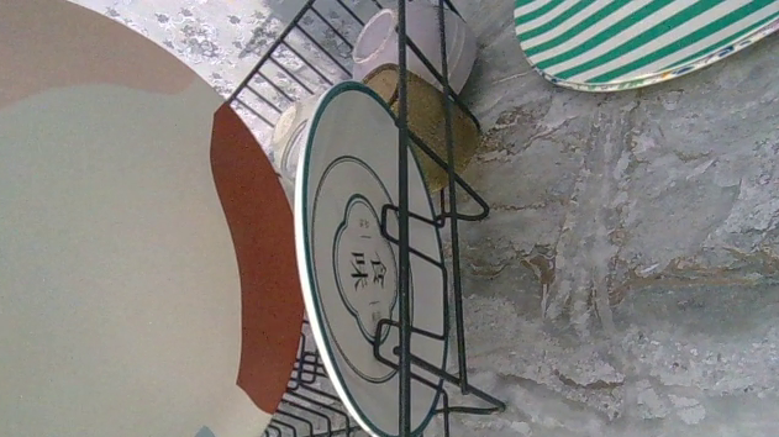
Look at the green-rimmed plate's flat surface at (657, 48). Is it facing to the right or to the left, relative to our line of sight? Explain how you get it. Normal (right, down, forward): (-0.69, -0.50, -0.52)
Result: to the left
